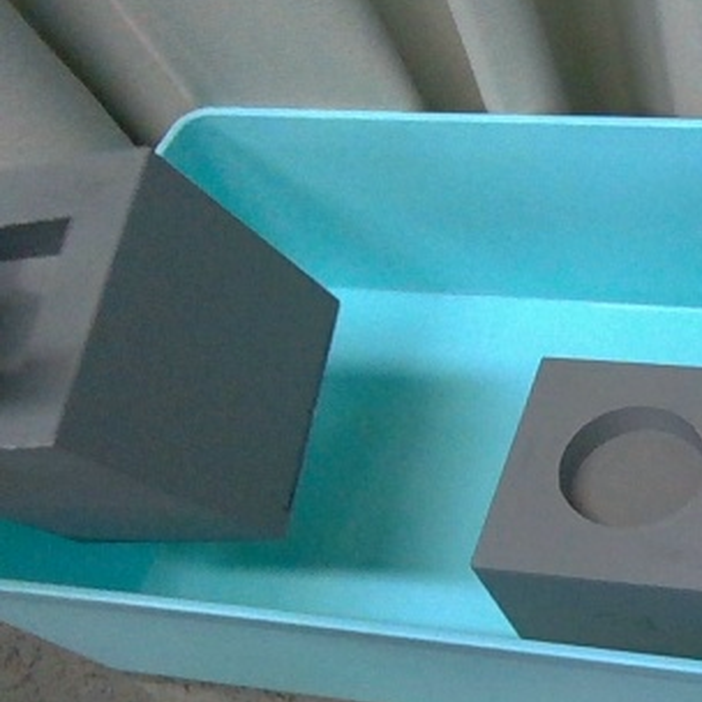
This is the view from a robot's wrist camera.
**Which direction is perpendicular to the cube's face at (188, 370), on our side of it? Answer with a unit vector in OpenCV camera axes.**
x=0.76, y=-0.11, z=-0.65

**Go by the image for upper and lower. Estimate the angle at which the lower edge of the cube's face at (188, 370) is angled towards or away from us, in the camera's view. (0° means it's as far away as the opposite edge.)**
8° towards us

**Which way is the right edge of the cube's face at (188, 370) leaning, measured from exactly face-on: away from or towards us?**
Away from us

